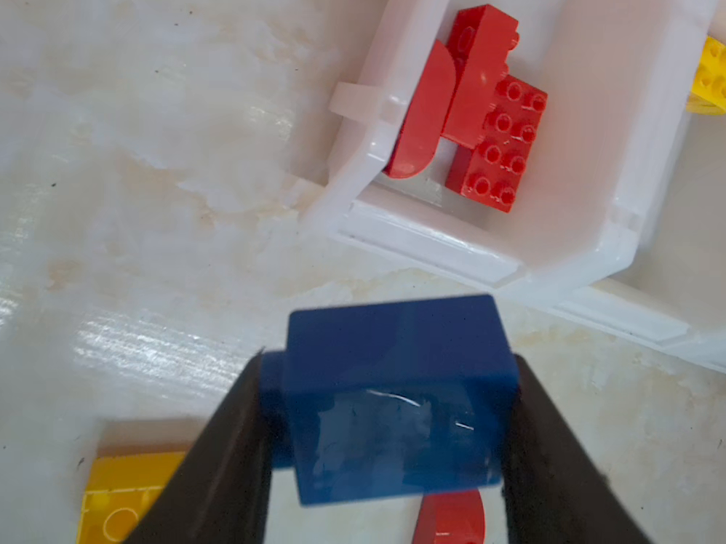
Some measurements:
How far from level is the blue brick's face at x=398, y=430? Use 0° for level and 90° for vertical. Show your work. Normal (right, down, forward): x=0.05, y=0.62, z=-0.78
Up: x=0.28, y=0.35, z=-0.89
Result: 21 deg.
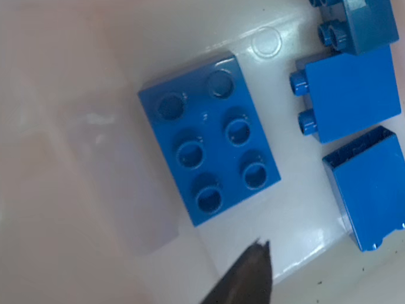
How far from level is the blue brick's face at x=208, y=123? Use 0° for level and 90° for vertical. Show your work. Normal (right, down, forward): x=0.08, y=0.28, z=-0.96
Up: x=0.03, y=0.27, z=-0.96
Result: 3 deg.
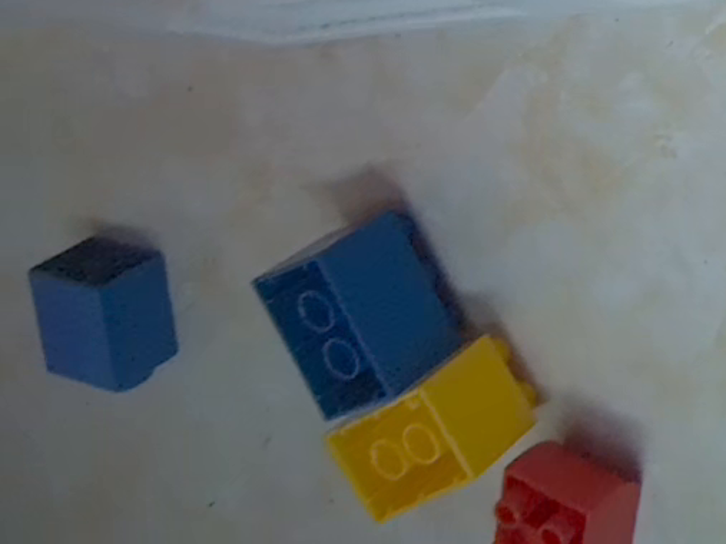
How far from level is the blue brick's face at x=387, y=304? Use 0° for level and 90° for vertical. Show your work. Normal (right, down, forward): x=0.42, y=-0.12, z=-0.90
Up: x=-0.75, y=0.50, z=-0.44
Result: 89 deg.
